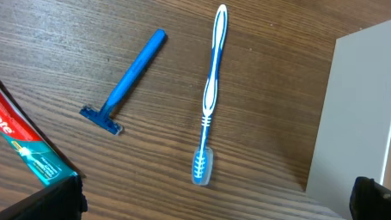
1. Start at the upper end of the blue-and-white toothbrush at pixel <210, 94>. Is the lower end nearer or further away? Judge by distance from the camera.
Nearer
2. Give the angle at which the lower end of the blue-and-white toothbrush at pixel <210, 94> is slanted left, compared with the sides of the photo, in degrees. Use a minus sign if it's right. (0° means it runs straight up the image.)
8
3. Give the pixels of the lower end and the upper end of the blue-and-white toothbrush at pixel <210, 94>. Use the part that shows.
<198, 185> and <223, 4>
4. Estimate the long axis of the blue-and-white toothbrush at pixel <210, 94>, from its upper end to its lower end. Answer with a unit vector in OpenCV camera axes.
(-0.14, 0.98, -0.10)
